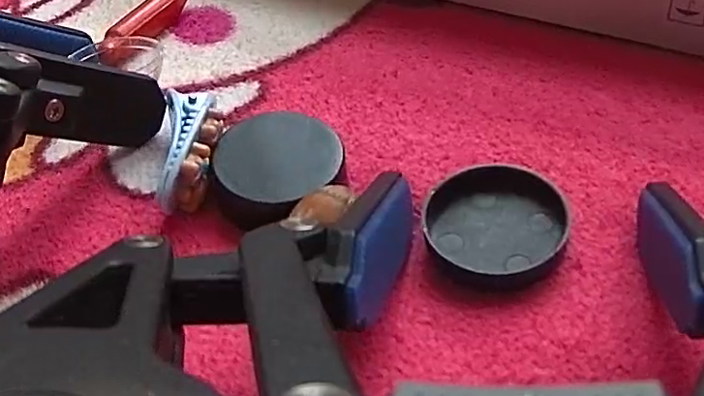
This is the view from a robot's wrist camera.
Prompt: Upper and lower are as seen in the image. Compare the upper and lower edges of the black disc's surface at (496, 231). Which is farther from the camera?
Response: the upper edge

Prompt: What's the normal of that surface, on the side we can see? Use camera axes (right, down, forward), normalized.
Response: x=-0.10, y=-0.70, z=-0.71

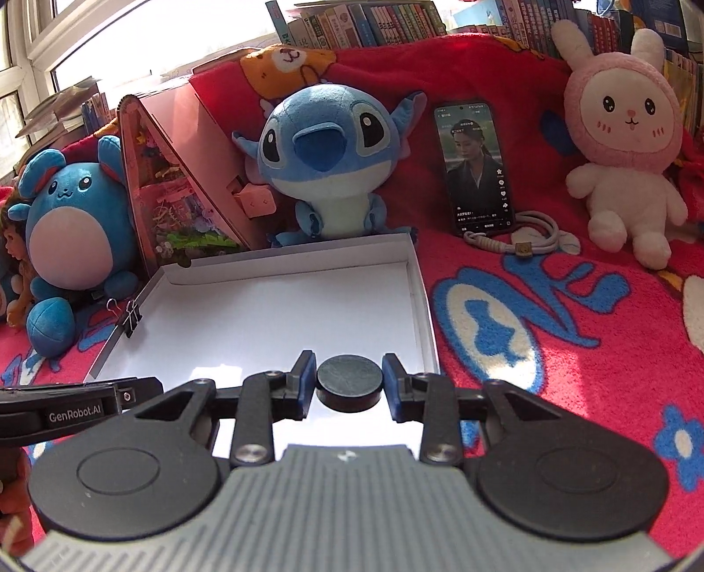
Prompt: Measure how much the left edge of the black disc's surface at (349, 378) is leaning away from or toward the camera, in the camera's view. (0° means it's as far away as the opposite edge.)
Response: away from the camera by 3 degrees

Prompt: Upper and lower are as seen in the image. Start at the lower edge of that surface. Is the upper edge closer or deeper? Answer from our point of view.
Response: deeper

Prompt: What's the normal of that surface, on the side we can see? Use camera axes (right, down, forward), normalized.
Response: x=-0.03, y=-0.90, z=-0.42

